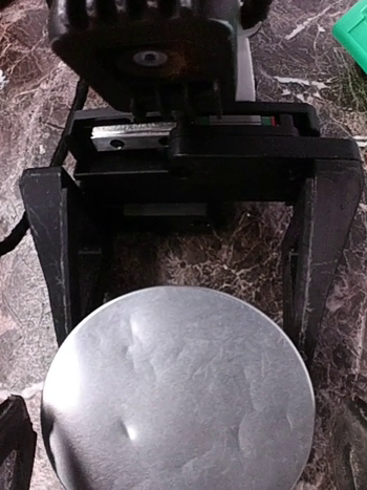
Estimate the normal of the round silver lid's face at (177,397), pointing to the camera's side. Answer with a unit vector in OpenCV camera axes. x=0.00, y=-0.36, z=-0.93
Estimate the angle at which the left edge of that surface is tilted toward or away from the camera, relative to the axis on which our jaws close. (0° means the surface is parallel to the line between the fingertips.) 0 deg
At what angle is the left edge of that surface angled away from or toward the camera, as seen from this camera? away by 1 deg
